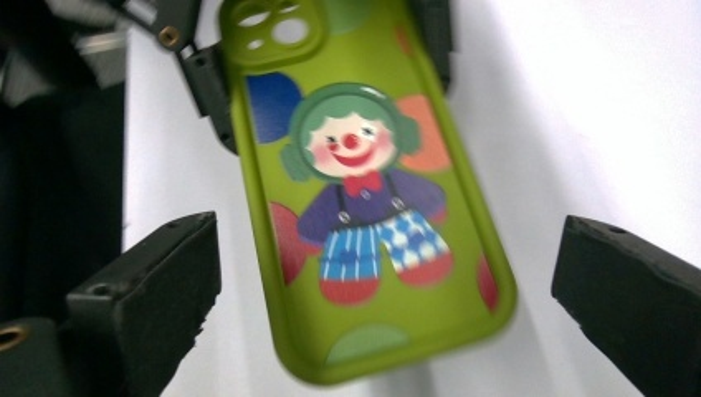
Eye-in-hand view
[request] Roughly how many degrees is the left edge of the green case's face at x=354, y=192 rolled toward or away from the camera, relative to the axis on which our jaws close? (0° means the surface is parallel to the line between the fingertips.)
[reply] away by 1°
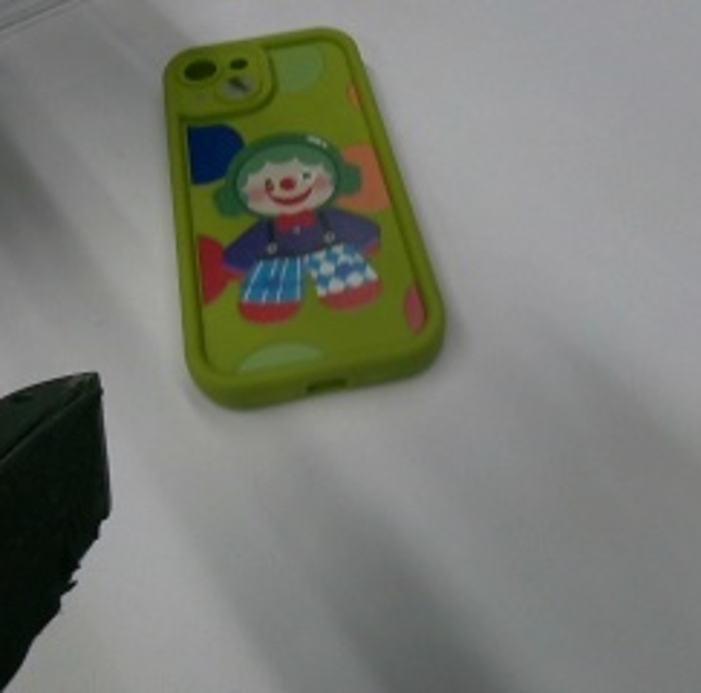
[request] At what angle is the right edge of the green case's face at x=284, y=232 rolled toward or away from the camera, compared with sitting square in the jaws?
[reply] toward by 4°
